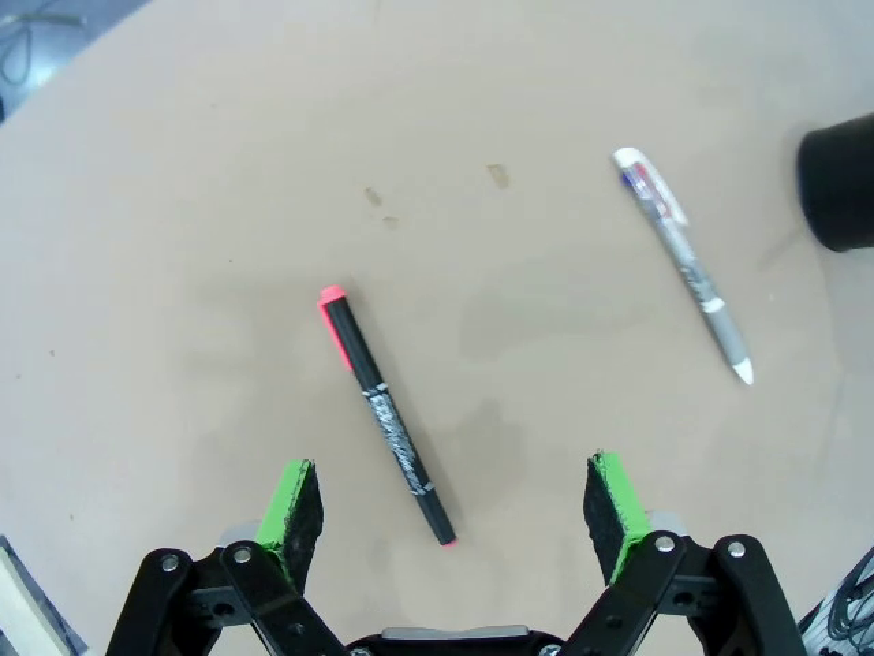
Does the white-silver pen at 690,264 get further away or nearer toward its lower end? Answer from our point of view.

Further away.

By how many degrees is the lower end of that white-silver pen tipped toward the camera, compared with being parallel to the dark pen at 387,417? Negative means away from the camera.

-5

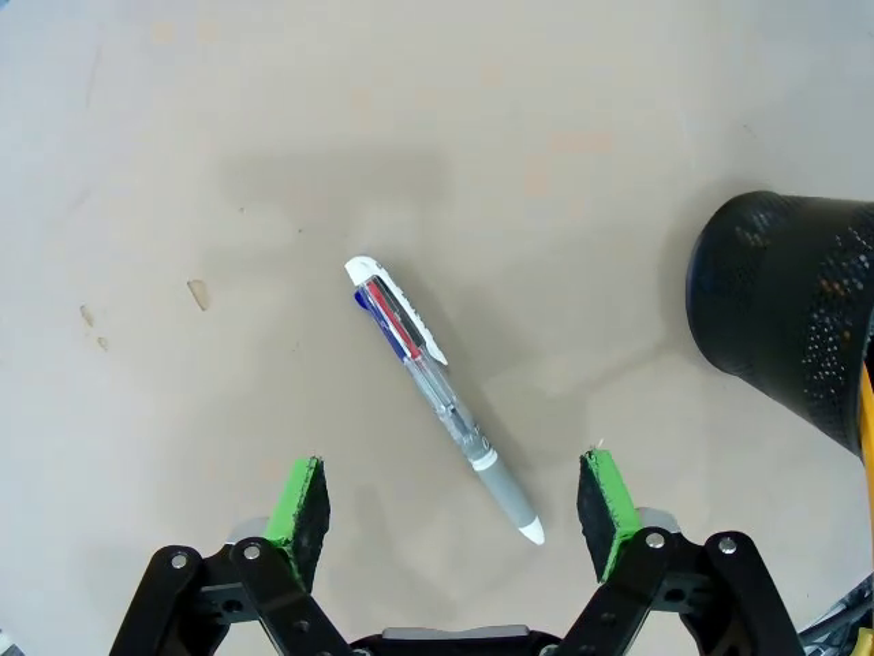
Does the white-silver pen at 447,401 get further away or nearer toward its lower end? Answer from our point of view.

Further away.

